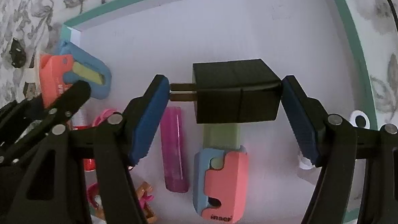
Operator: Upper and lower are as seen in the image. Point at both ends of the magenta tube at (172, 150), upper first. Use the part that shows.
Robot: (170, 106) and (176, 192)
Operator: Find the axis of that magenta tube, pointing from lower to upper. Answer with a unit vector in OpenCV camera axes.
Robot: x=-0.03, y=-1.00, z=-0.08
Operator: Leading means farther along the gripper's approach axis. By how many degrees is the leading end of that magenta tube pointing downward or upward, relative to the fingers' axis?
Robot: up by 55°
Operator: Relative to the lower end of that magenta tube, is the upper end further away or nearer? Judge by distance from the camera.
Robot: nearer
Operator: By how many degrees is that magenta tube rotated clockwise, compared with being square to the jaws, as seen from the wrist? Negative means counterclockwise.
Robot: -3
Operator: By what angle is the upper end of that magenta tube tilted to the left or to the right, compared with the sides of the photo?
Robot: left by 4°
